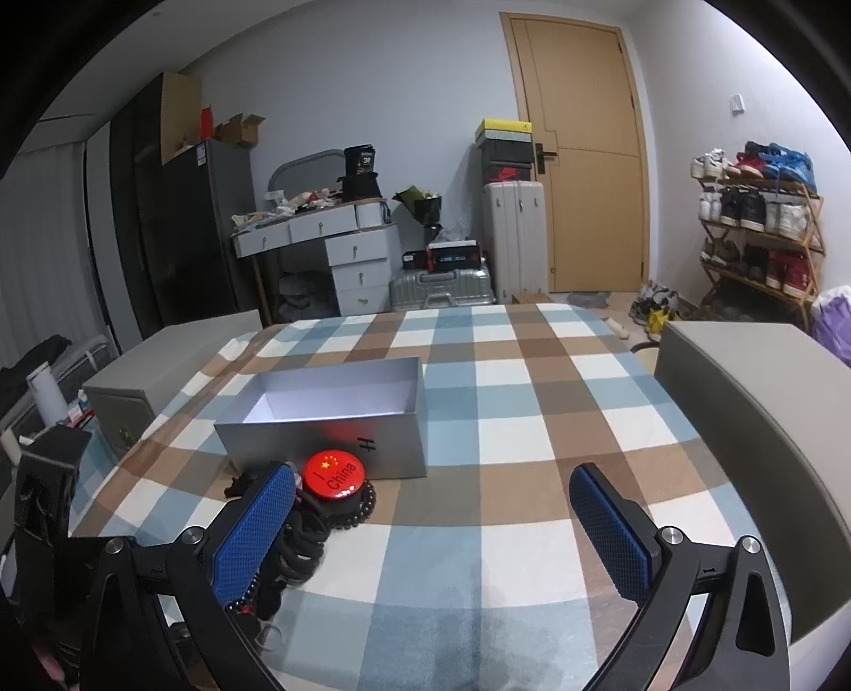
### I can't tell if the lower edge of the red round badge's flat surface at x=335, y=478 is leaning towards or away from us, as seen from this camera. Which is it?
towards

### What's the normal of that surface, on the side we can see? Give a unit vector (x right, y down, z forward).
(0.18, -0.84, -0.51)

